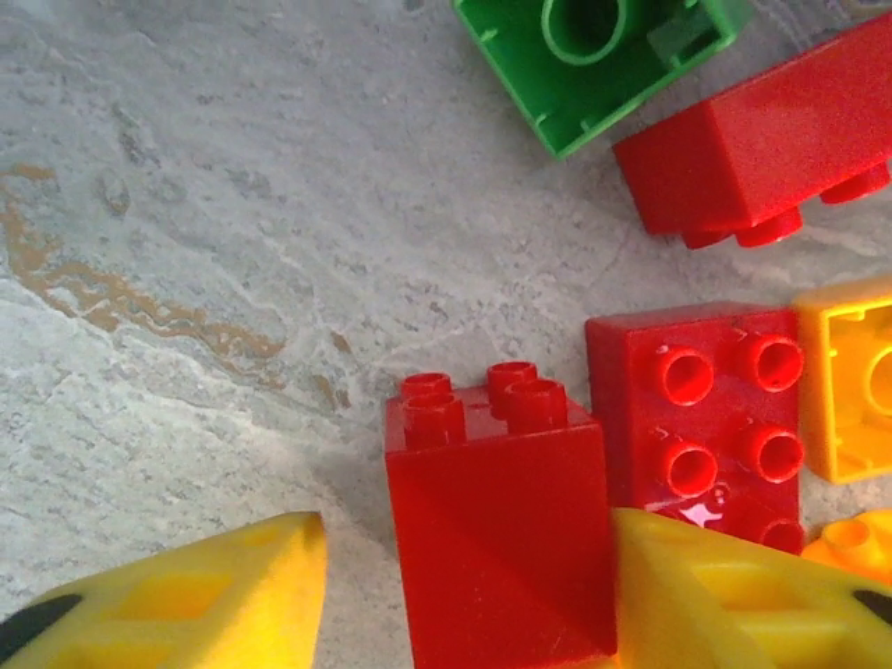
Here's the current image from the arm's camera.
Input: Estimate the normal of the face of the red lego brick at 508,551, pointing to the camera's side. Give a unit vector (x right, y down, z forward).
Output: x=0.04, y=0.13, z=-0.99
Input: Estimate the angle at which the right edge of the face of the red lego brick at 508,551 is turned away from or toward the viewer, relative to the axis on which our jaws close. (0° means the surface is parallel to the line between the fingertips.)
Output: Away from the viewer by 4°
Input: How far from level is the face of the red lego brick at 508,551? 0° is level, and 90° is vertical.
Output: 4°
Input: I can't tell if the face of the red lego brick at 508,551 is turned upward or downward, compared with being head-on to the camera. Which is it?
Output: Downward
